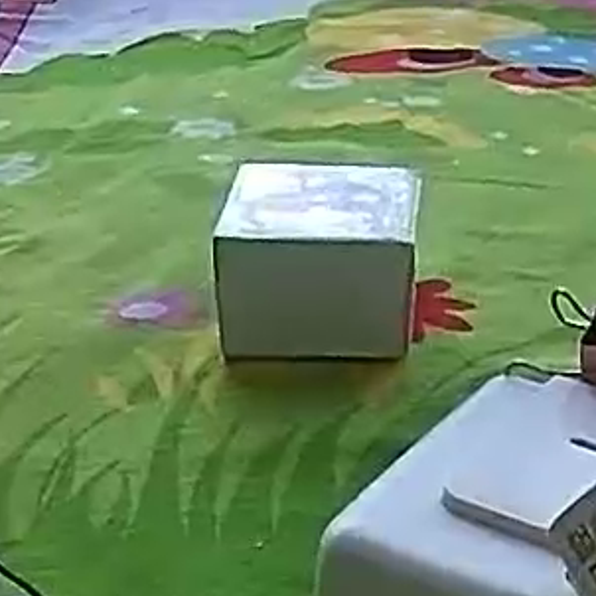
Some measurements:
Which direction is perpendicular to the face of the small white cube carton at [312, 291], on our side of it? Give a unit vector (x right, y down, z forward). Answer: [-0.10, 0.49, -0.87]
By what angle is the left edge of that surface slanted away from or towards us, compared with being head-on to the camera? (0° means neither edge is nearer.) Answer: 6° away
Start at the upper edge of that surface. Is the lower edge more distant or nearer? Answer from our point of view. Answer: more distant
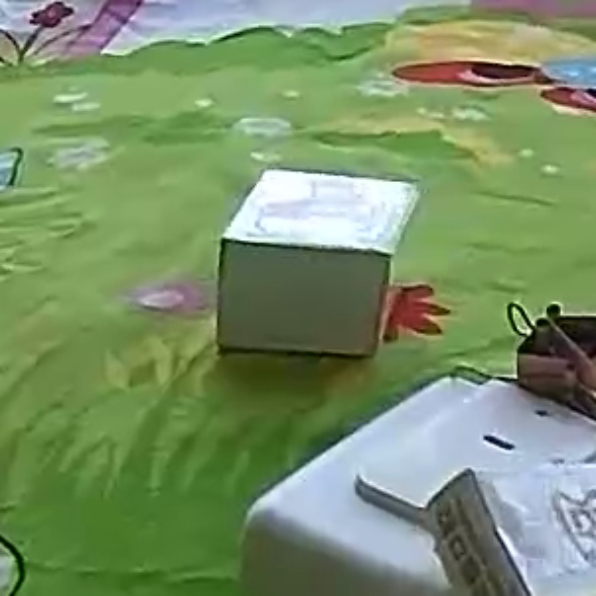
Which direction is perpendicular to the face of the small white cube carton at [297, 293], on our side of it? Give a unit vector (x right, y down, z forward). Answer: [-0.22, 0.48, -0.85]
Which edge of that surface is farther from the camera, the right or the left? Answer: left
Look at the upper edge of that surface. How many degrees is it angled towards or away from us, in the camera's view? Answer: 30° towards
